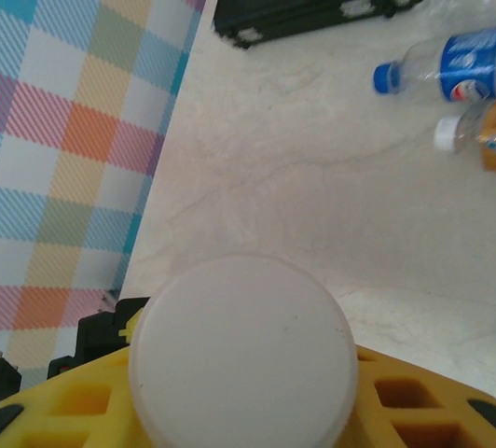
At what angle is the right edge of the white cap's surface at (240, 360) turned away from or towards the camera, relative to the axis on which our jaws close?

away from the camera by 1 degree

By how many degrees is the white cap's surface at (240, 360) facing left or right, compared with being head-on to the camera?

right by 1 degree

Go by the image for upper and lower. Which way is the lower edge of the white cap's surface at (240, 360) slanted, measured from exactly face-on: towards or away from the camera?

towards the camera

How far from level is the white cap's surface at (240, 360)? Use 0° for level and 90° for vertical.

49 degrees

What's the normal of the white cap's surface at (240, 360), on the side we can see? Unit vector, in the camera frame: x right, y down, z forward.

[0.03, -0.60, -0.80]

